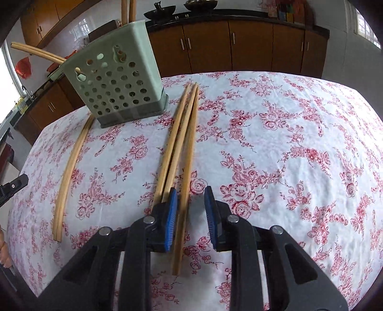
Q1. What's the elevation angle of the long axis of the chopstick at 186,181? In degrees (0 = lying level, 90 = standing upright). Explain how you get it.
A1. Ends: lower 175,275; upper 197,87
Axis, upper to lower (right, down, forward): (-0.09, 0.81, -0.57)
Up: (-0.16, -0.59, -0.79)
Result: 0 deg

